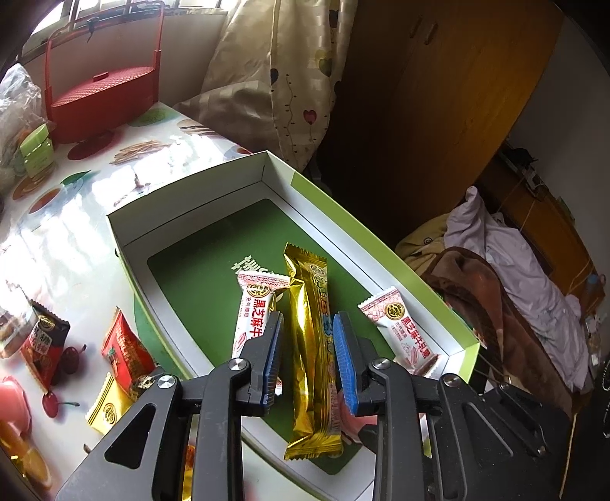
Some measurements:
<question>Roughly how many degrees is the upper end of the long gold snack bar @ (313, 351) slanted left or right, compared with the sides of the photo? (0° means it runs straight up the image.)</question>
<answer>3 deg left</answer>
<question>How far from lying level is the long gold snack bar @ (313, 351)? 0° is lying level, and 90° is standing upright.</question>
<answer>1 deg</answer>
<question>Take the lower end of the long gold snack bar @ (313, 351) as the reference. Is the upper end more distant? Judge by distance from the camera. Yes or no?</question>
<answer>yes</answer>
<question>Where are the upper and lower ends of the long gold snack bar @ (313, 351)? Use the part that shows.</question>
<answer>(307, 242) and (318, 458)</answer>
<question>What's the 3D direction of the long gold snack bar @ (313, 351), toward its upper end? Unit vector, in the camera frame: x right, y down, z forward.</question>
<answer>(-0.04, -0.80, 0.59)</answer>
